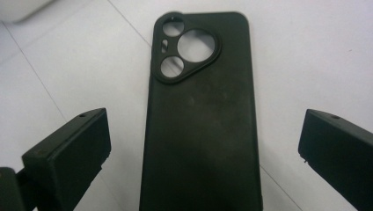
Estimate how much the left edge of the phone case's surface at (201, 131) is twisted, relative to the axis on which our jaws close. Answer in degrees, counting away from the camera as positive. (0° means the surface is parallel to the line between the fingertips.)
3

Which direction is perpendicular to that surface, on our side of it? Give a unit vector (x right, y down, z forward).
[-0.05, -0.25, -0.97]

